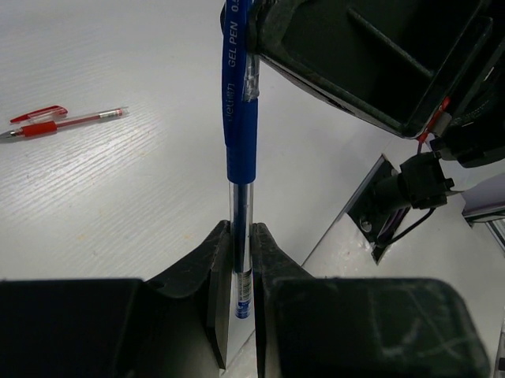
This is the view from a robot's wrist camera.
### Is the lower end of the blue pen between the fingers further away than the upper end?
Yep

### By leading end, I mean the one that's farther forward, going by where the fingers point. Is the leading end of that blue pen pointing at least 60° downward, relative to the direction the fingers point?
Nope

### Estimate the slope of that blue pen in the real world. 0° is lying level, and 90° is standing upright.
45°

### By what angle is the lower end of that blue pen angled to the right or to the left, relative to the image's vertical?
Right by 1°

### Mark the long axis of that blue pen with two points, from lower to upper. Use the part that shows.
(242,318) and (239,0)

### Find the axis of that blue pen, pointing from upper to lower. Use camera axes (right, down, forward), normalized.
[-0.01, 0.82, 0.57]

